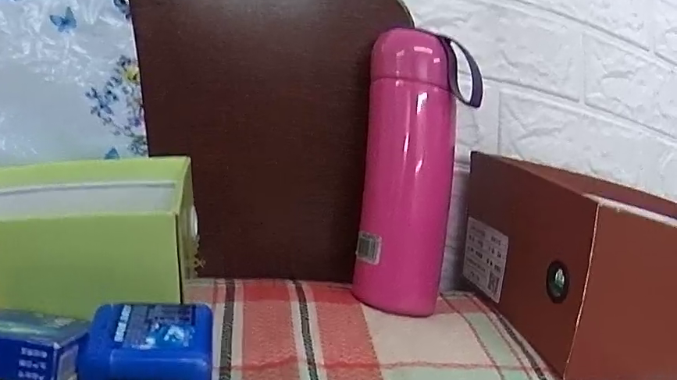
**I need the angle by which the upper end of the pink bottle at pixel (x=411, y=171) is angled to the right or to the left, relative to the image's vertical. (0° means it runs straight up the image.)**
to the right by 6°

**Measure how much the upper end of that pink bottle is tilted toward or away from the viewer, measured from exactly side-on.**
away from the viewer by 5°

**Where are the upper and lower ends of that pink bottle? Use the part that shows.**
(x=418, y=30) and (x=390, y=312)

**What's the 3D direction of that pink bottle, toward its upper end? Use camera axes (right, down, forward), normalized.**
(0.15, -0.99, 0.02)

